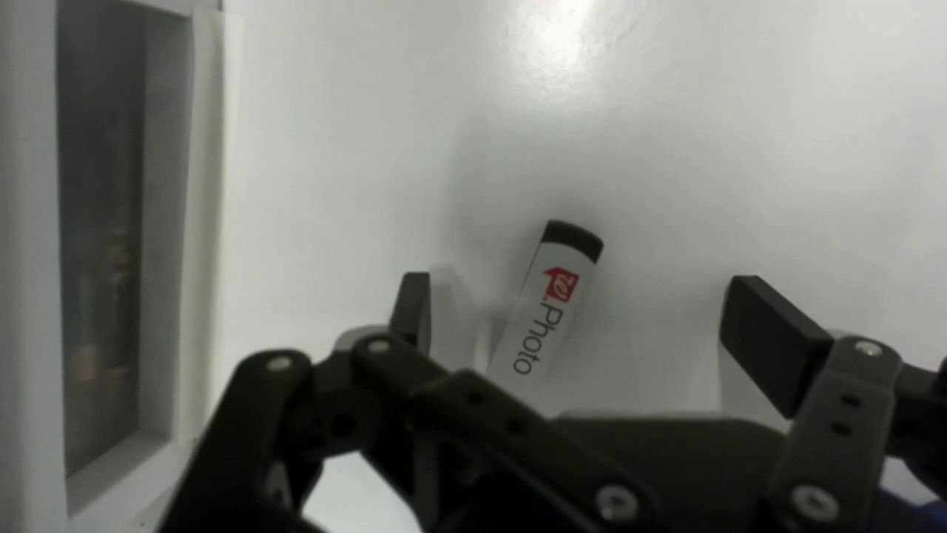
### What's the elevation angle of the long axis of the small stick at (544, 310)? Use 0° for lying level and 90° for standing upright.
1 degree.

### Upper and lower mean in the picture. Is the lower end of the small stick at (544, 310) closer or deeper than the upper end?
Deeper.

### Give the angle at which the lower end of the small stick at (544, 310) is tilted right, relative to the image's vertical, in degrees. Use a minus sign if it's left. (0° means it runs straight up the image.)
-25

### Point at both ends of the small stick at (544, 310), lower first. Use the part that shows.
(506, 393) and (583, 228)

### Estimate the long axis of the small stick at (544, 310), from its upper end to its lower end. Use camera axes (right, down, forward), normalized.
[-0.37, 0.89, 0.26]

